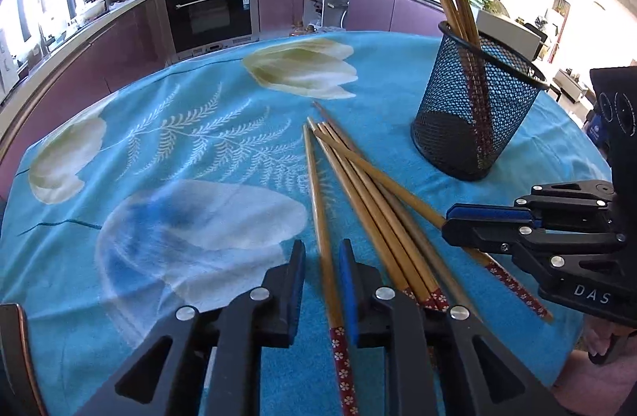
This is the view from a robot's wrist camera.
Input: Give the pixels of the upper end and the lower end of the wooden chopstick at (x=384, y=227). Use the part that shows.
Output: (x=337, y=151) and (x=427, y=303)
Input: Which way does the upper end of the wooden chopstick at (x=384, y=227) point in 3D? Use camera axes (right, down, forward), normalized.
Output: (-0.37, -0.79, 0.50)
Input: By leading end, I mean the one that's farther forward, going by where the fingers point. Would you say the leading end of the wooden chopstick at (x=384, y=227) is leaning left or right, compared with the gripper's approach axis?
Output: Left.
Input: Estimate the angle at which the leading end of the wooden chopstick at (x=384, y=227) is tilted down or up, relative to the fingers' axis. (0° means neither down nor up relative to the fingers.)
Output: Up by 37 degrees.
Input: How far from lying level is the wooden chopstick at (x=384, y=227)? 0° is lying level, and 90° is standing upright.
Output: 2 degrees.
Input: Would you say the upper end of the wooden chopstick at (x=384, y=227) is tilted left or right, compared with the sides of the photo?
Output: Left.
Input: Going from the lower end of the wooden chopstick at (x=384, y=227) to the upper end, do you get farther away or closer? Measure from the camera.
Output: Farther away.
